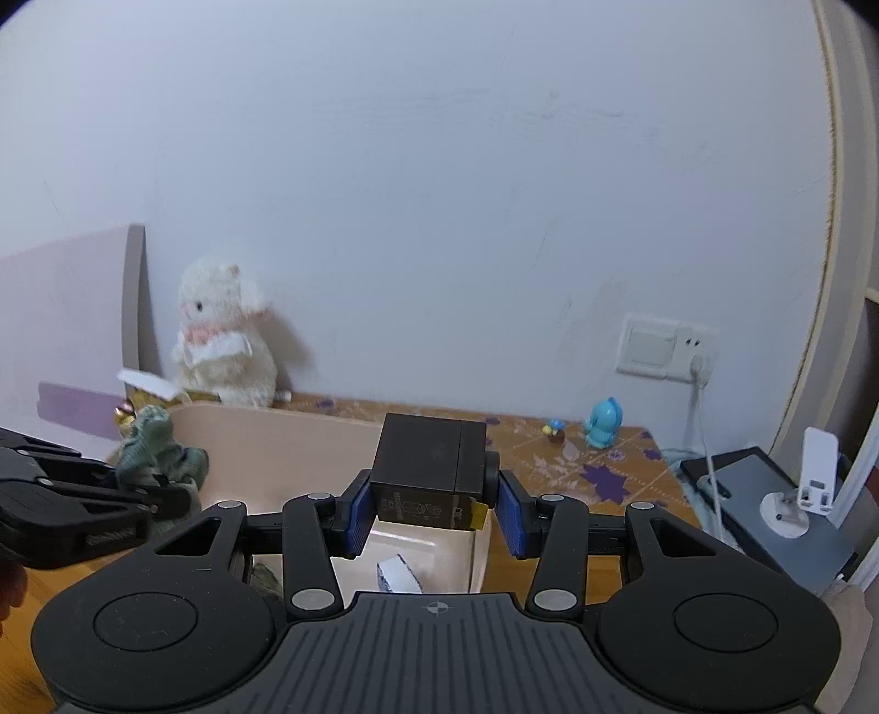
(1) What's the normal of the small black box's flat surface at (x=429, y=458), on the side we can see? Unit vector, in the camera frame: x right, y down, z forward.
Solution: [0.03, -0.79, -0.61]
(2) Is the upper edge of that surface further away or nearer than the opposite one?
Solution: Further away.
